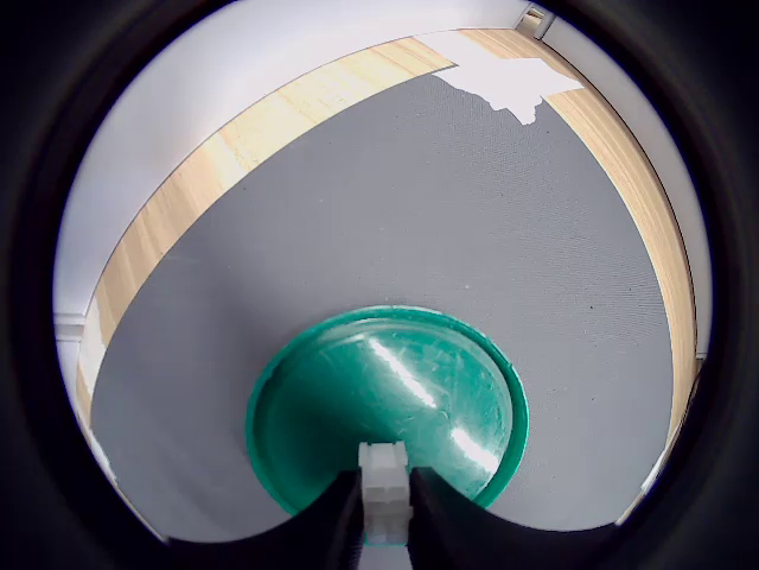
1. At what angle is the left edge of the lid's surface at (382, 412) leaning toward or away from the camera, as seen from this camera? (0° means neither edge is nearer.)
4° toward.
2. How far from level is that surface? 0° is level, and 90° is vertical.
1°.
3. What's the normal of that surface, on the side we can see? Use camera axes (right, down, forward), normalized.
x=0.05, y=-0.10, z=-0.99
